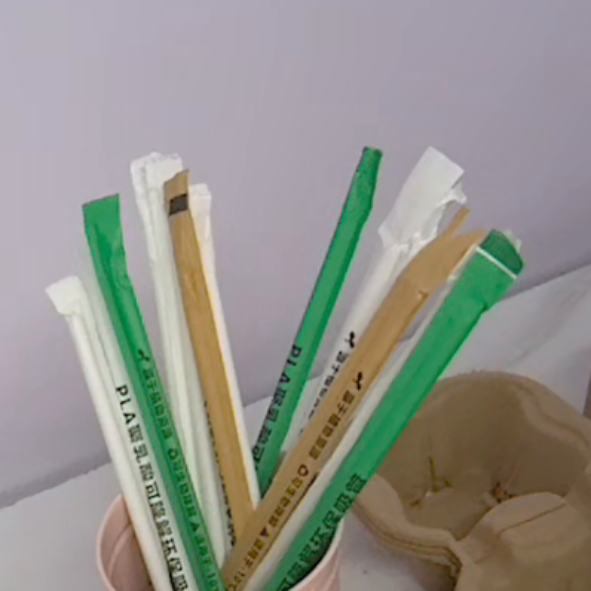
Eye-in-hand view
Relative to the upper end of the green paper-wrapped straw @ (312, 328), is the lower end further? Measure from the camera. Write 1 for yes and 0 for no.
1
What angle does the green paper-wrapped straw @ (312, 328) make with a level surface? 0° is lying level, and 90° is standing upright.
58 degrees
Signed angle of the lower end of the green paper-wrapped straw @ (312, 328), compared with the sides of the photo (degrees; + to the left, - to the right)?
20
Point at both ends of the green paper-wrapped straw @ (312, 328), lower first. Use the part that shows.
(255, 487) and (378, 149)
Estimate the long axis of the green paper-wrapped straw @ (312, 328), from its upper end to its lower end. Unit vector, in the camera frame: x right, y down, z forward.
x=-0.32, y=0.94, z=0.16
